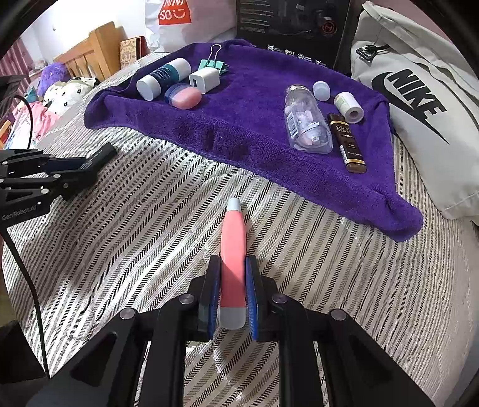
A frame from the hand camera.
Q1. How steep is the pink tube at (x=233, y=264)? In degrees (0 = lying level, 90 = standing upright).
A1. 2°.

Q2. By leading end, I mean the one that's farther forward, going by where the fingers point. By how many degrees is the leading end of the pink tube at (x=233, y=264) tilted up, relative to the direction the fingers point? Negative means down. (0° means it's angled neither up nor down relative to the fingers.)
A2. 47

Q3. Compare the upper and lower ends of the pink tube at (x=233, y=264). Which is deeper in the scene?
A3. Upper.

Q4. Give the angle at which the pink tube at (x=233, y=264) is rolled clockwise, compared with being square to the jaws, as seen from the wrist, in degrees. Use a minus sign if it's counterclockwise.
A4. 1

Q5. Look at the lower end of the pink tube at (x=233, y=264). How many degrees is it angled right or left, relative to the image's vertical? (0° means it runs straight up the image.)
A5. Left by 1°.

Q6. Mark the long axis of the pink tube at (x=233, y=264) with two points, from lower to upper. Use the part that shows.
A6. (x=232, y=329) and (x=233, y=197)

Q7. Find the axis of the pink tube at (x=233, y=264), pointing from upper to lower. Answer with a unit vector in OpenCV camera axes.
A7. (0.01, 0.86, -0.51)

